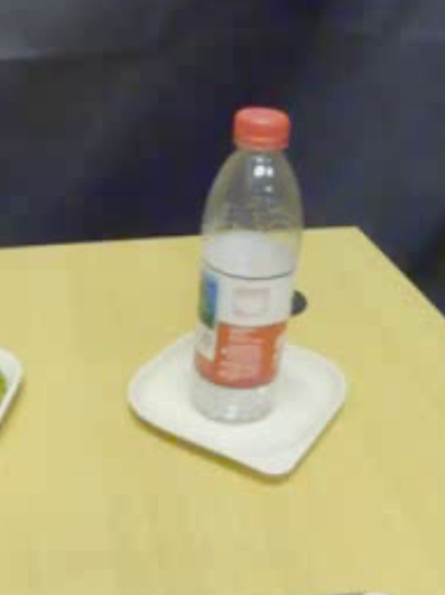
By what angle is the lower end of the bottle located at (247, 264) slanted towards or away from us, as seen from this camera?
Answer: away from us by 18 degrees
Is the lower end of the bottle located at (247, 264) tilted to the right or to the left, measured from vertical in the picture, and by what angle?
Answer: to the left by 6 degrees
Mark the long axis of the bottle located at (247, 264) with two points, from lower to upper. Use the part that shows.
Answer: (226, 421) and (262, 107)
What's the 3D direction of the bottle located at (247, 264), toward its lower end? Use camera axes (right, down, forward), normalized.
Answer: [-0.09, 0.94, 0.34]
